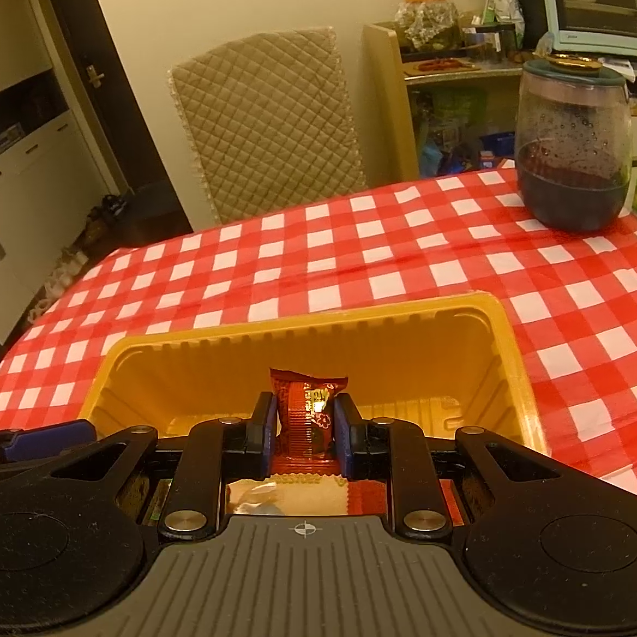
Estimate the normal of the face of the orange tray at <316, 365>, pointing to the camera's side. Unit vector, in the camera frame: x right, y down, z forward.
[-0.13, 0.49, -0.86]
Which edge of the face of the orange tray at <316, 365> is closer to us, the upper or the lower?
upper
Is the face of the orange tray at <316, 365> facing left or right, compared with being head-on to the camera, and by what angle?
9° left
